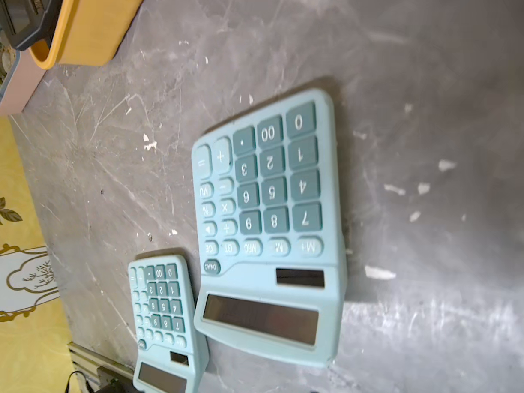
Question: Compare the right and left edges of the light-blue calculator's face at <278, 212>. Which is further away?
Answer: the left edge

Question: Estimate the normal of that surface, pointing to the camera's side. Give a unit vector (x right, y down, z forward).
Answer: (-0.60, -0.02, -0.80)

